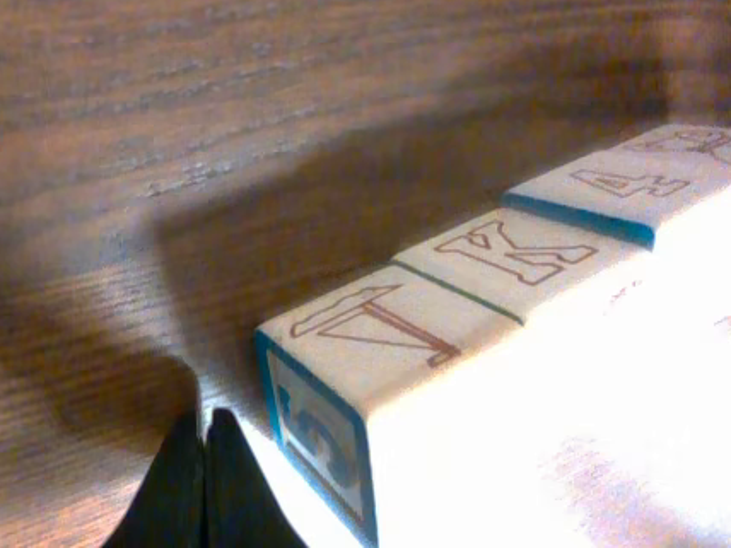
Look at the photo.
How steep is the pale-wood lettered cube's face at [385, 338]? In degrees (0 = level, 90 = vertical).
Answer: 88°
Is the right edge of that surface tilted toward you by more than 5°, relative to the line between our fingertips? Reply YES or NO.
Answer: YES
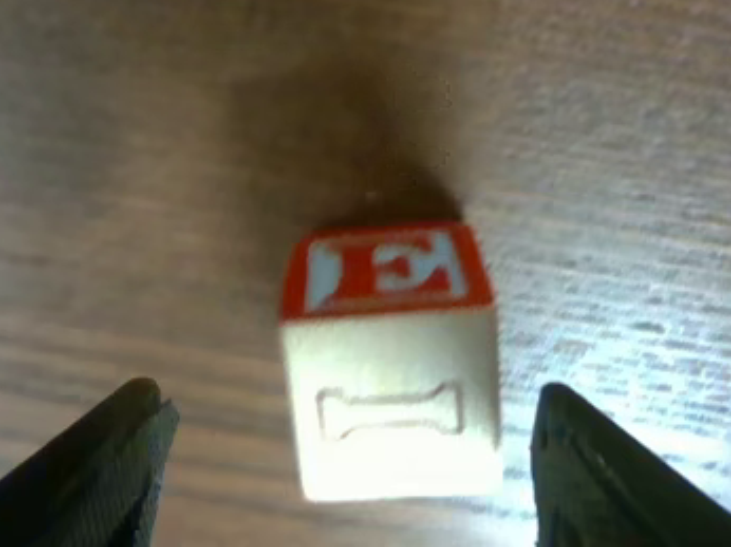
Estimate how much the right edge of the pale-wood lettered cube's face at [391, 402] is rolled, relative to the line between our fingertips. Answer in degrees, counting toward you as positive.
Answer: 3
